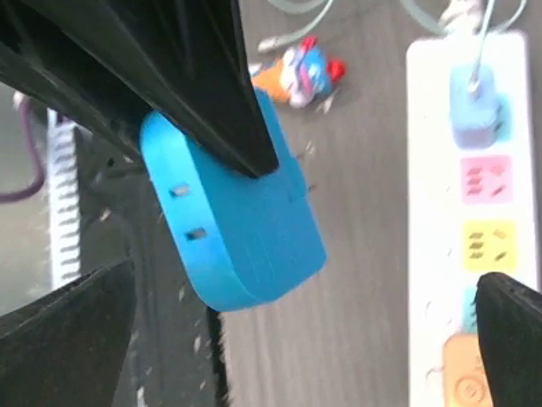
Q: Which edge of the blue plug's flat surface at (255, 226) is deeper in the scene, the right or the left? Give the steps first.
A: Normal (right, down, forward): [0.74, -0.24, -0.62]
Result: Right.
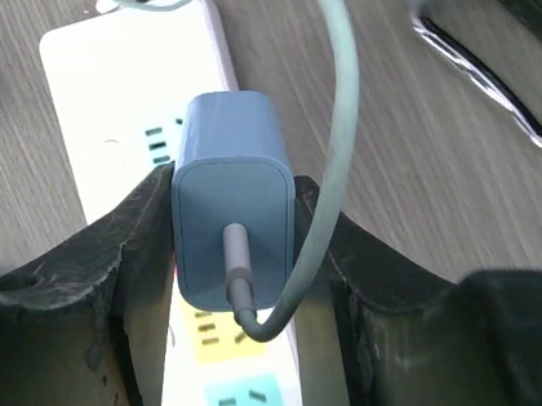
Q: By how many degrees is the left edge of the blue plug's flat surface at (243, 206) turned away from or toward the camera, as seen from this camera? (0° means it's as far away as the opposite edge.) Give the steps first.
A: Normal (right, down, forward): [0.06, 0.35, -0.94]
Result: Toward by 1°.
